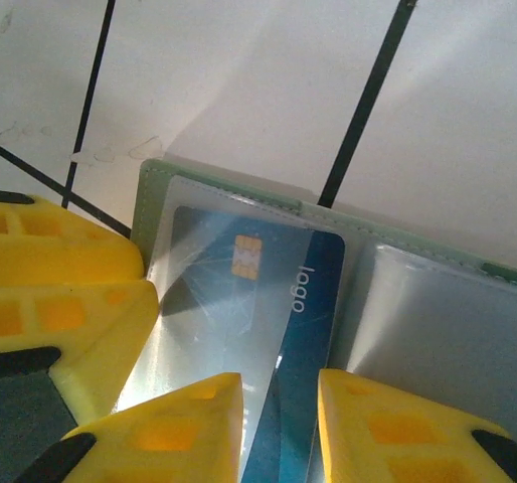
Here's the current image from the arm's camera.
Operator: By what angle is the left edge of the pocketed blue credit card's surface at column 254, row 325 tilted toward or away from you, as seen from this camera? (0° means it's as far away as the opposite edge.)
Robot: away by 33°
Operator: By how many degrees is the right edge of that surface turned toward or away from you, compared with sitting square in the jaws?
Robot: toward by 29°
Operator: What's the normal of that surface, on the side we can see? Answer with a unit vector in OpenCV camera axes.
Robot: x=-0.52, y=0.03, z=-0.85
